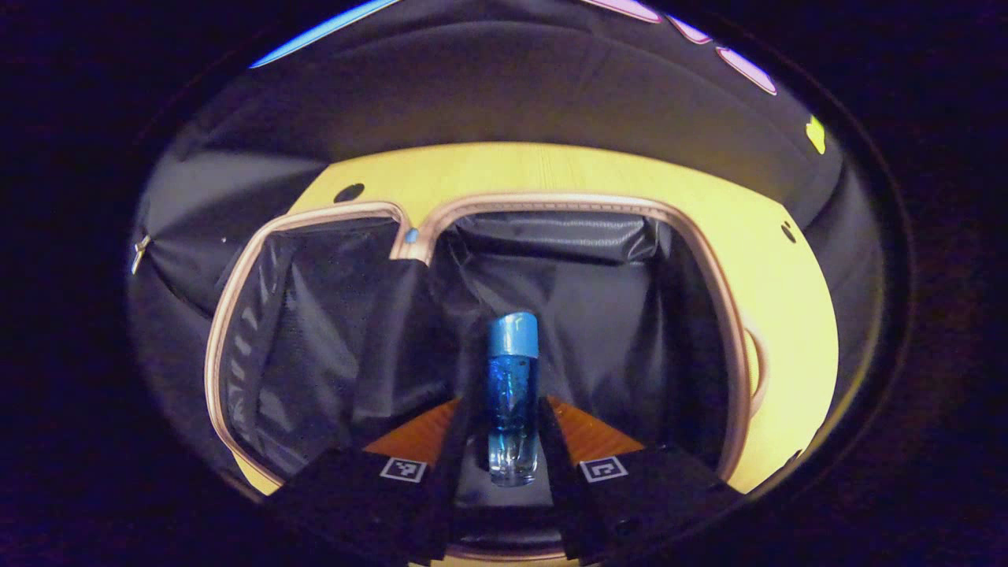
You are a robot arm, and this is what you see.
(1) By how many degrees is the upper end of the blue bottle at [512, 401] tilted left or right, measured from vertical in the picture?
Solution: Left by 1 degree
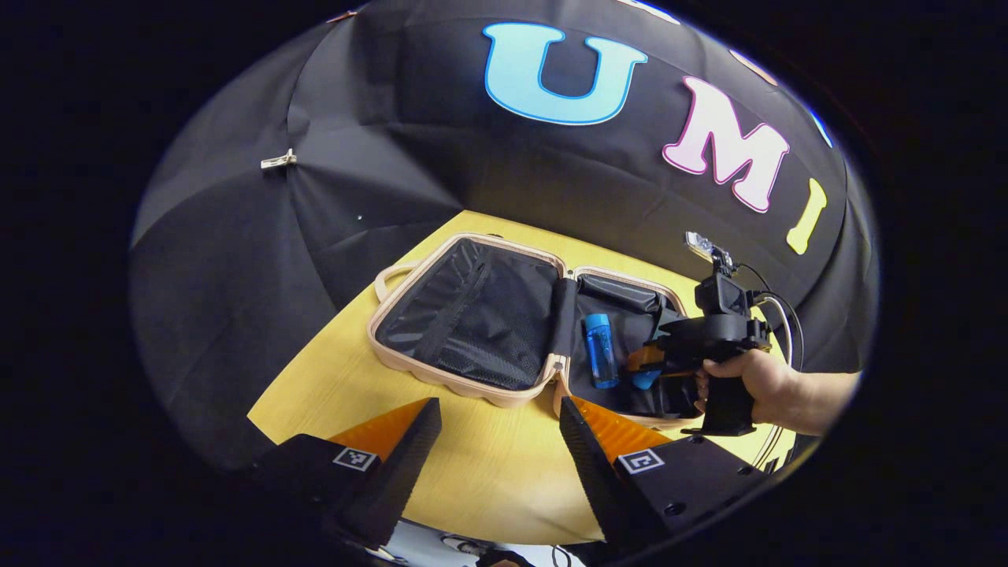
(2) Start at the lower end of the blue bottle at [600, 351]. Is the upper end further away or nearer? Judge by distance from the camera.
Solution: Further away
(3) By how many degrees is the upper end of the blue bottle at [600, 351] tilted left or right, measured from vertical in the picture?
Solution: Left by 8 degrees
